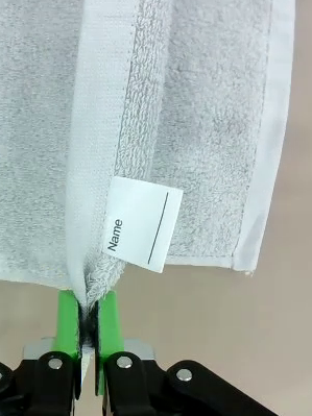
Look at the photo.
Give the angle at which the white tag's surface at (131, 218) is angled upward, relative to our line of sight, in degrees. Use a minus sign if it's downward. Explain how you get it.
Normal (right, down, forward): (0.01, -0.15, -0.99)
Result: 7

